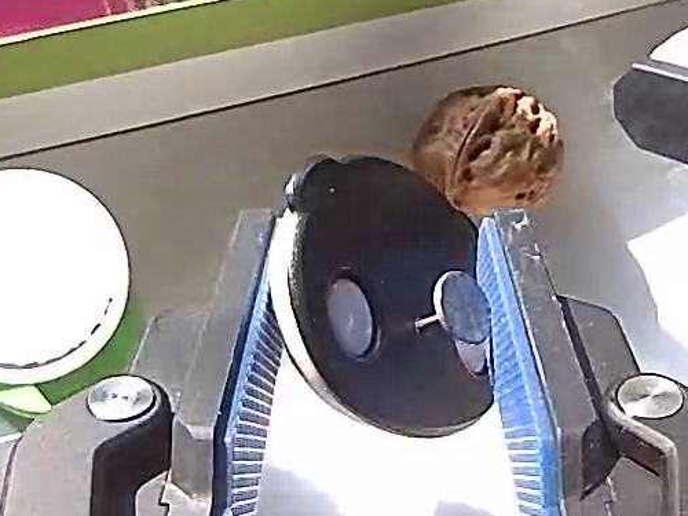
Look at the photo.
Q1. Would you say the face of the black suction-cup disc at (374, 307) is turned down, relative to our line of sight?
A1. nope

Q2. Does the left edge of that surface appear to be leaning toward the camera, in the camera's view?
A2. yep

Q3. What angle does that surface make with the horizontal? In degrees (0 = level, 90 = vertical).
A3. 26 degrees

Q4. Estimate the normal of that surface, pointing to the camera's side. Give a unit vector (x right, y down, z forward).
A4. (0.57, -0.26, -0.78)

